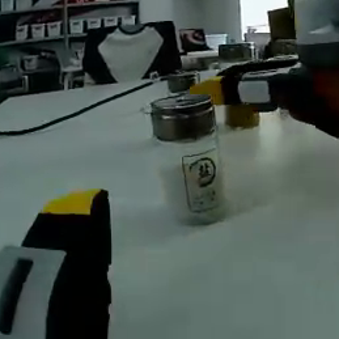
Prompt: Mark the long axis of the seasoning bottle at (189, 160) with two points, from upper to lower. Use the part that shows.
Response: (180, 95) and (201, 224)

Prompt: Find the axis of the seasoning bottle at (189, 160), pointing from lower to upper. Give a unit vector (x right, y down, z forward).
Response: [-0.15, -0.92, -0.37]

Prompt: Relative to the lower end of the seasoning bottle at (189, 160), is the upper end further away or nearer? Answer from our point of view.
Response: Nearer.

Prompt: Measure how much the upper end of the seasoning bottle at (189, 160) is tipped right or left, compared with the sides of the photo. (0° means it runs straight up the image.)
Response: Left by 9 degrees.

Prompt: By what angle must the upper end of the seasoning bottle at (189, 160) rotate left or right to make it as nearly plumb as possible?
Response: 0 degrees.

